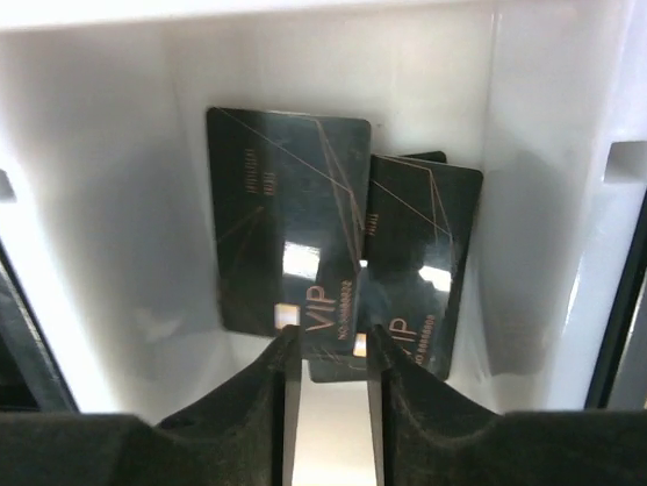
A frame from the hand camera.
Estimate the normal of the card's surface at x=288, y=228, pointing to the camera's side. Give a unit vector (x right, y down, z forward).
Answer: [-0.16, 0.40, -0.90]
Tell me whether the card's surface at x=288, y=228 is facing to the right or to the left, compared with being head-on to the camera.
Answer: Left.
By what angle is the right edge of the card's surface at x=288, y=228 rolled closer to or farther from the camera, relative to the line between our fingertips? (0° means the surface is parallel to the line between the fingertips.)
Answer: Closer by 8°.
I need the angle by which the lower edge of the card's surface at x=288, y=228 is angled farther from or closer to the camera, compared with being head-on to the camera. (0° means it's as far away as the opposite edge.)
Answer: Farther by 23°.
